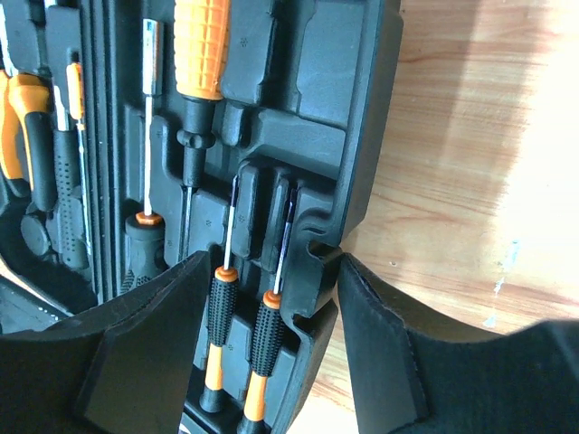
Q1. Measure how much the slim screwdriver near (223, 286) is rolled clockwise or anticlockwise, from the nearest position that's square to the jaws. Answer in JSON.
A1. {"direction": "clockwise", "degrees": 10}

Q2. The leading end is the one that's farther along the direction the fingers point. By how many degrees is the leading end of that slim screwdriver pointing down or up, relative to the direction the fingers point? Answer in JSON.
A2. {"direction": "up", "degrees": 60}

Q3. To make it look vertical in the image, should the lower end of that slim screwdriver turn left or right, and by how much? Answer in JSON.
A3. {"turn": "right", "degrees": 7}

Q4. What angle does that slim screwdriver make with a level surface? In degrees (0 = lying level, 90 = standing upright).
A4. 3 deg

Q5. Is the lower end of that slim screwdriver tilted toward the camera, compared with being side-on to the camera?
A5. no

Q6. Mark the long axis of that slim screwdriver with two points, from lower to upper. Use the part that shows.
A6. (209, 412) and (236, 175)

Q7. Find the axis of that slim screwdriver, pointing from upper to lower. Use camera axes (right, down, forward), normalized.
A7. x=-0.16, y=0.93, z=0.33

